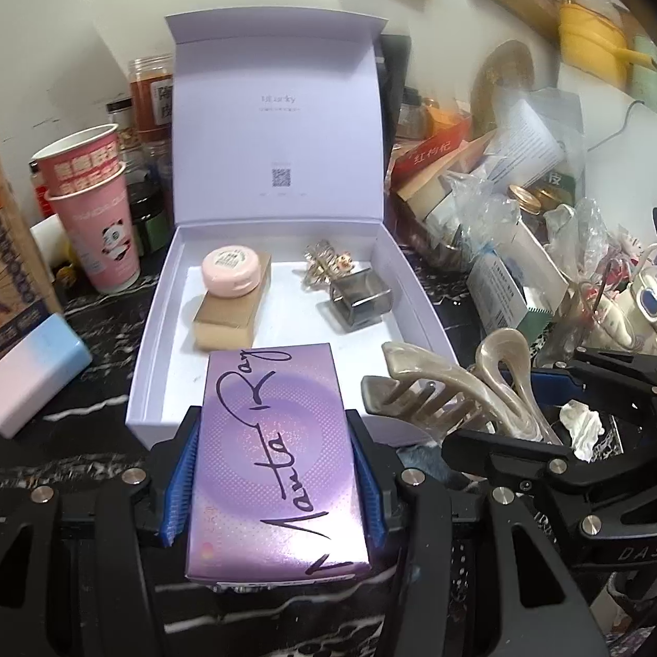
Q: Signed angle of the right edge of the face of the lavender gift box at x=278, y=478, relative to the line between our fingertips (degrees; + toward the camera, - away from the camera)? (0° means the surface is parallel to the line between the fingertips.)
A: 2
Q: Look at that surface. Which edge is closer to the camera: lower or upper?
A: Lower.
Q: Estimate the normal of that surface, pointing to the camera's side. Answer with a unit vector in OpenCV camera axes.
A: [0.10, -0.75, -0.66]
